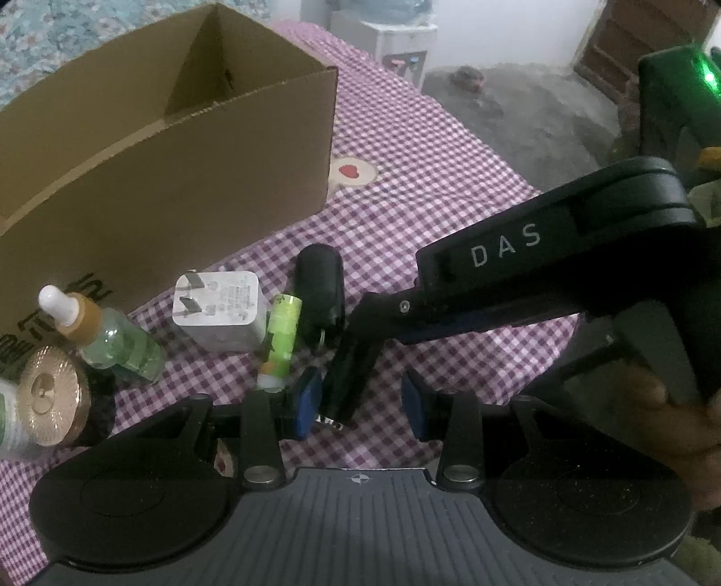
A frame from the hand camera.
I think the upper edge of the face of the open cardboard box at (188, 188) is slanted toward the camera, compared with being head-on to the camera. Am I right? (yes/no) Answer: yes
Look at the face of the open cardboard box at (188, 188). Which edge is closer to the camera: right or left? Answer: the left edge
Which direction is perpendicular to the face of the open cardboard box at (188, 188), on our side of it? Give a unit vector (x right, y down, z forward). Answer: (0.57, 0.77, -0.27)
